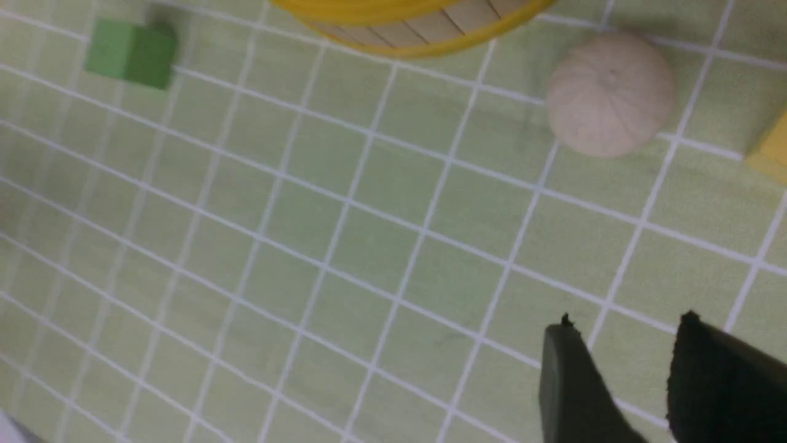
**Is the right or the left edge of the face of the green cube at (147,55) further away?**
right

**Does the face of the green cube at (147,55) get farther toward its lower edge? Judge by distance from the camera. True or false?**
true

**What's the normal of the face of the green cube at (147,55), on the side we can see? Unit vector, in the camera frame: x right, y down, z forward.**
[0.86, 0.36, -0.37]

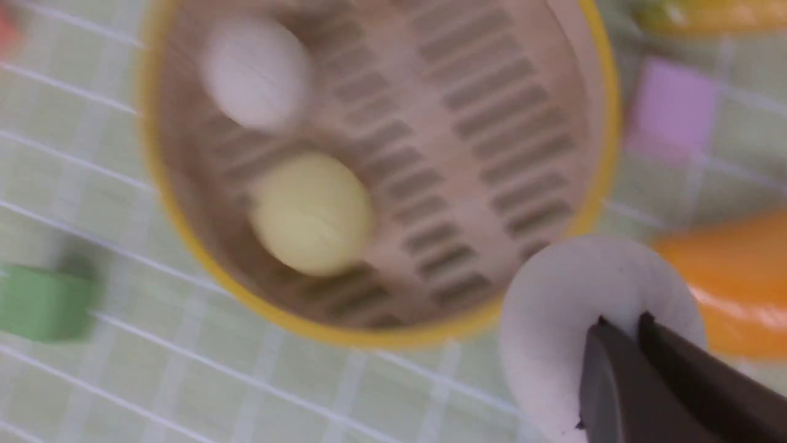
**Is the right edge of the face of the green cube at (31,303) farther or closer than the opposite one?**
closer

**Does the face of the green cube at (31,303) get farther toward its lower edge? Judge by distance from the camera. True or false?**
true

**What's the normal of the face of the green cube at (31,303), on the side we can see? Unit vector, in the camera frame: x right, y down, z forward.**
[-0.21, 0.13, -0.97]

